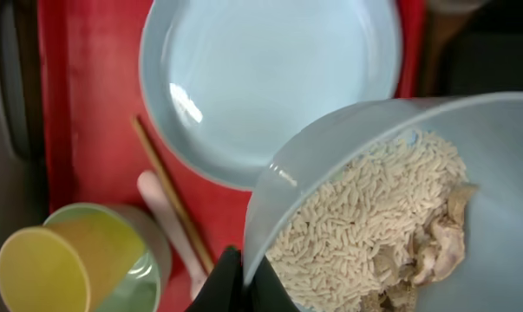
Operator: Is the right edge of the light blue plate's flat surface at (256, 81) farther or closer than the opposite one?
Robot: Closer
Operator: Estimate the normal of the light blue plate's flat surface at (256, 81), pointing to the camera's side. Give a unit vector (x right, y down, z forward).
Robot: [-0.16, 0.14, -0.98]
